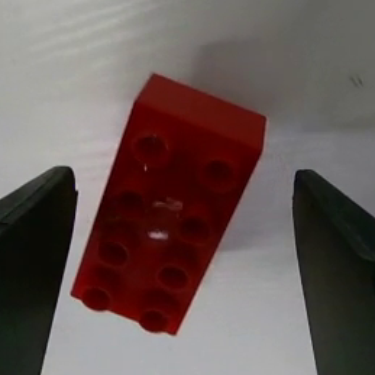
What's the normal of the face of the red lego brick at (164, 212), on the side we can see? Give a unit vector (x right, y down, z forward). [-0.11, 0.58, -0.81]
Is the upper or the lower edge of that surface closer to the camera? upper
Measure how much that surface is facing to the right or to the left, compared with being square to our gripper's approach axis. left by 5 degrees
